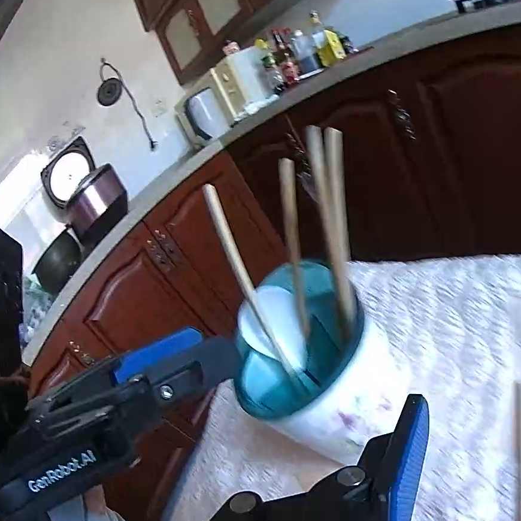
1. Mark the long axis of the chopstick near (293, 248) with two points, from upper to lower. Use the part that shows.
(287, 157) and (307, 339)
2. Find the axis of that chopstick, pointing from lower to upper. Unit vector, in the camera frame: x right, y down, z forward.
(-0.15, -0.99, -0.06)
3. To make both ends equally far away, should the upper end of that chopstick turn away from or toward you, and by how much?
turn it 3 degrees away from me
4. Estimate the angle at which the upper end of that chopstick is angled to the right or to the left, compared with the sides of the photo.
6 degrees left
